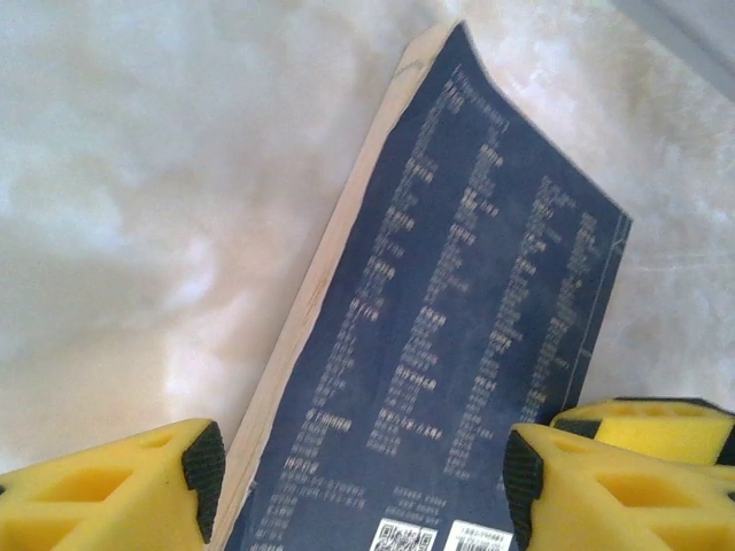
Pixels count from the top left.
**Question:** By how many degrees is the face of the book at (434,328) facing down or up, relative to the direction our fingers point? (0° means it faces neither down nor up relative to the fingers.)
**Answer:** 25° up

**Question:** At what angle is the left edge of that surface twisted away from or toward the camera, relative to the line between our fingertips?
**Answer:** 31° toward

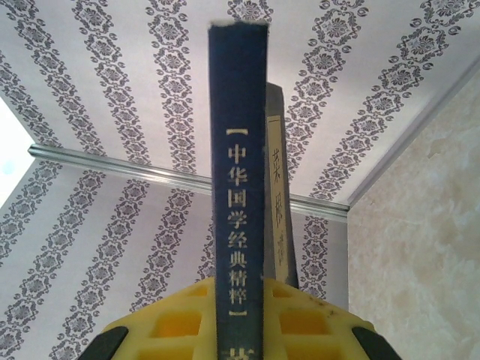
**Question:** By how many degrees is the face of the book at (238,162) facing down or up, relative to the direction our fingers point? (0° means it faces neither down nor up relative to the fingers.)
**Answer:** 14° up

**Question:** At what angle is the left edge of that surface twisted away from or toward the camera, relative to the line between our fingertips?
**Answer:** 3° away

